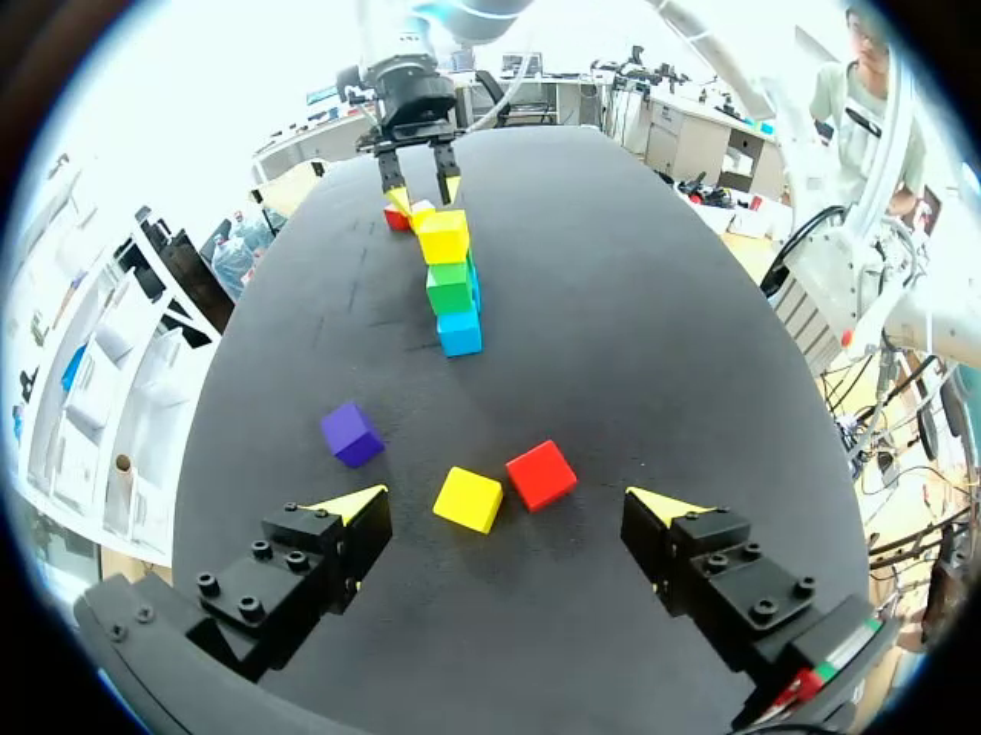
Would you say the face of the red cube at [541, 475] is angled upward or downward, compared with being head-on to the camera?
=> up
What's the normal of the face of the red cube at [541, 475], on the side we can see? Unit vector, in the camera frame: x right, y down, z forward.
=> [-0.12, -0.53, -0.84]
